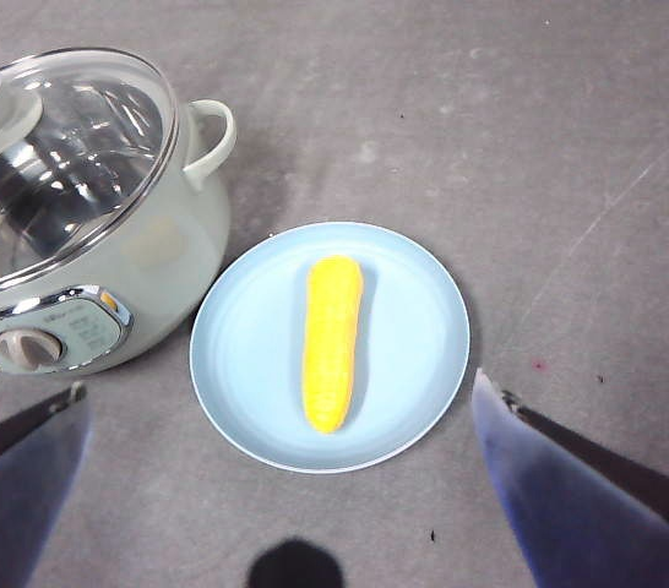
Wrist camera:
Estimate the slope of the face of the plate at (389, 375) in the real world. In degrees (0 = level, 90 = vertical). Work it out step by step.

Normal (right, down, forward): x=-0.13, y=-0.54, z=-0.83
Up: x=-0.14, y=-0.54, z=-0.83
Result: 1°

